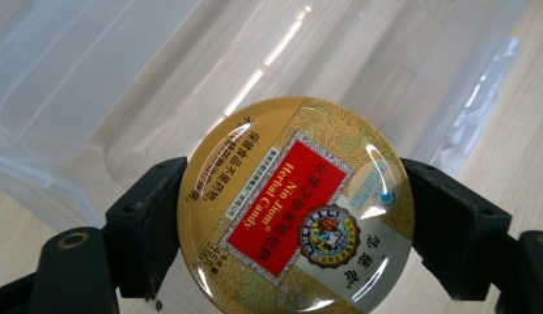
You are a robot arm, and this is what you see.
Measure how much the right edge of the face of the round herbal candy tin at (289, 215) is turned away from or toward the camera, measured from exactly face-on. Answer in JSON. {"direction": "away", "degrees": 5}
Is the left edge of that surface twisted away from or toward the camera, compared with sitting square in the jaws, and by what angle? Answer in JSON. {"direction": "none", "degrees": 0}
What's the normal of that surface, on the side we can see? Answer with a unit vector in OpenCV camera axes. x=0.02, y=-0.10, z=-0.99
